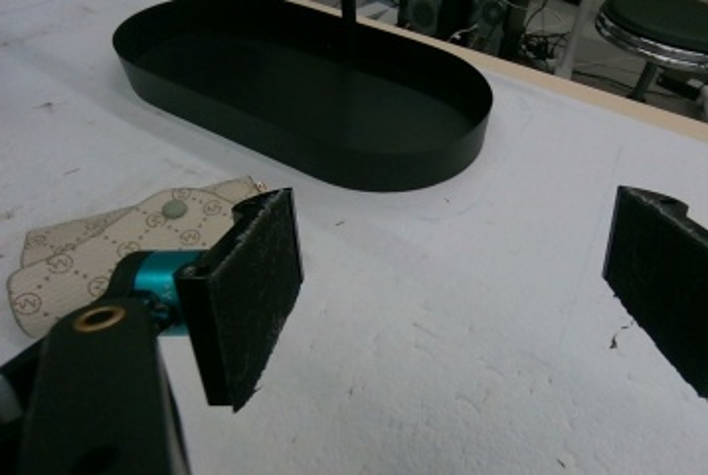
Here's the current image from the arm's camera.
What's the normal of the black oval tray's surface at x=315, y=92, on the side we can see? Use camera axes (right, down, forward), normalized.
x=-0.03, y=-0.66, z=-0.75
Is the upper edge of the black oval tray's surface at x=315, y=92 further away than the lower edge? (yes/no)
Yes.
